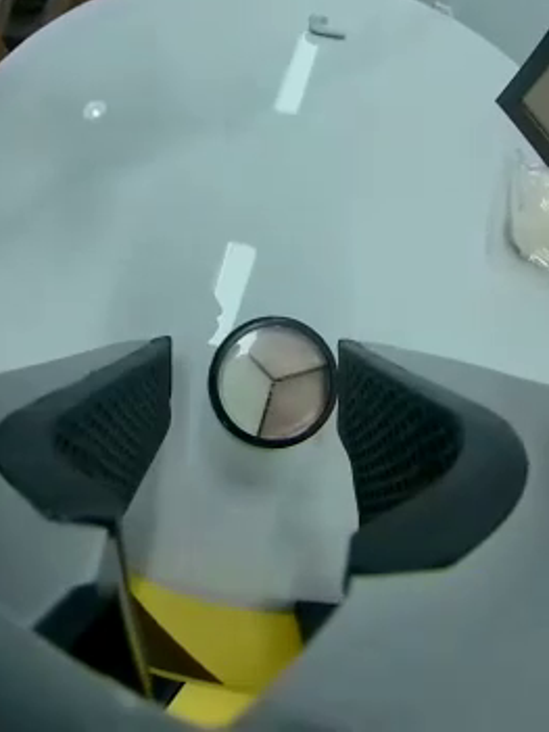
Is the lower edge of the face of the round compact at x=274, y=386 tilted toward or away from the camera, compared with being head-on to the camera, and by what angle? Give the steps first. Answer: Normal (right, down, forward): [0.09, 0.05, -0.99]
Result: away from the camera by 6 degrees
